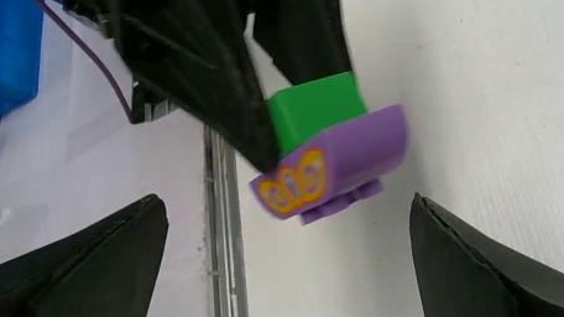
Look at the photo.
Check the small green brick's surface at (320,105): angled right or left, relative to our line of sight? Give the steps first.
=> Normal (right, down, forward): [0.38, -0.29, -0.88]
Result: Right
